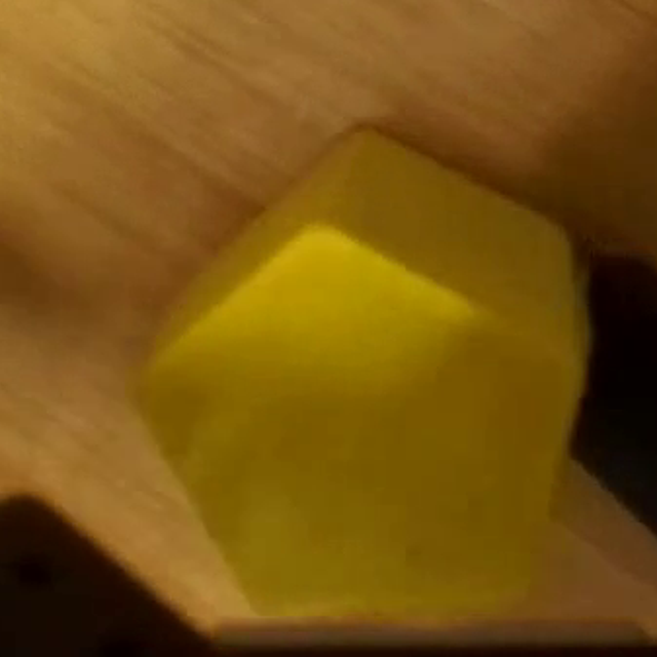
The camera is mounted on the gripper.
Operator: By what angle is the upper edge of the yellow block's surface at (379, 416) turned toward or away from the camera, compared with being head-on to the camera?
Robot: 23 degrees toward the camera.
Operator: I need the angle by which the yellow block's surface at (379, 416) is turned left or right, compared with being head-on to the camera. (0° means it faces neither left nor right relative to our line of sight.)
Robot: 9 degrees left.
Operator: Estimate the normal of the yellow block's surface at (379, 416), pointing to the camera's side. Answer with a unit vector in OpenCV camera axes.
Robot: (-0.17, 0.34, -0.93)
